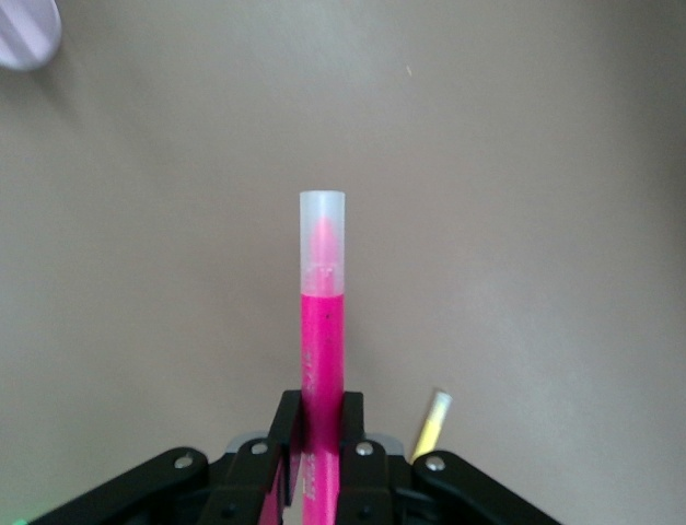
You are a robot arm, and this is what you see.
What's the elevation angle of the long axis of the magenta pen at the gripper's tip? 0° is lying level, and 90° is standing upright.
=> 11°
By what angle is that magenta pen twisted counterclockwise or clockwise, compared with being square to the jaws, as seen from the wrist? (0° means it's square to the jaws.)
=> clockwise by 1°
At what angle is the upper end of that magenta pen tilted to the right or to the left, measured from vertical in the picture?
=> 0°
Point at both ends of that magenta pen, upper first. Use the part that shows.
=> (322, 191) and (321, 524)
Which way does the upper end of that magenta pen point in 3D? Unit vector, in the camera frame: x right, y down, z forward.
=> (0.01, -1.00, -0.06)
